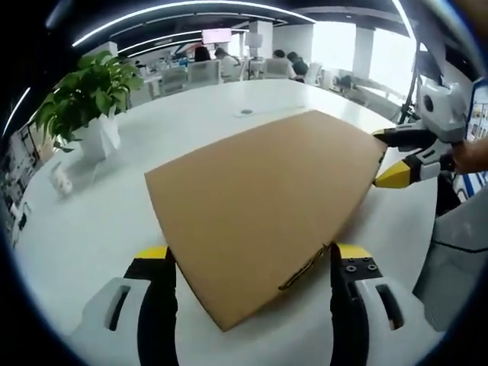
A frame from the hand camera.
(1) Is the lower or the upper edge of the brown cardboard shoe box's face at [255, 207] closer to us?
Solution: Lower
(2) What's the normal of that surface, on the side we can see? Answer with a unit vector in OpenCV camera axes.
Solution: (-0.03, -0.68, -0.73)
